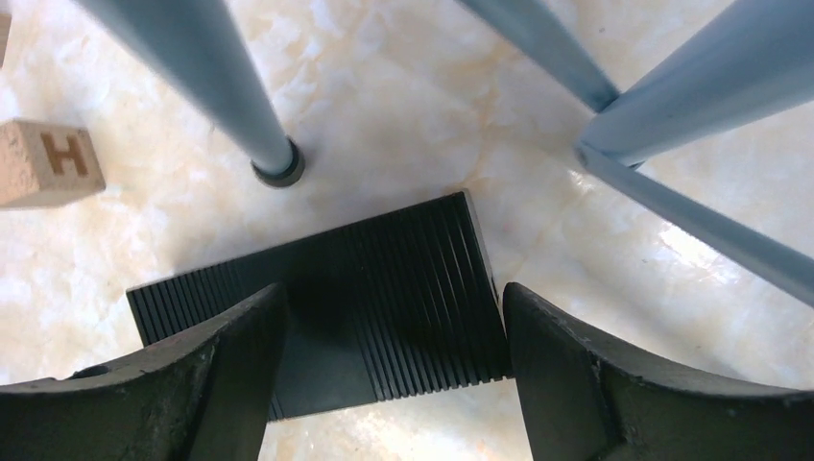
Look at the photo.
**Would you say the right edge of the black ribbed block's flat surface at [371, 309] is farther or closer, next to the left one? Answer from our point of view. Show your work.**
Normal (right, down, forward): (-0.15, 0.03, -0.99)
Result: closer

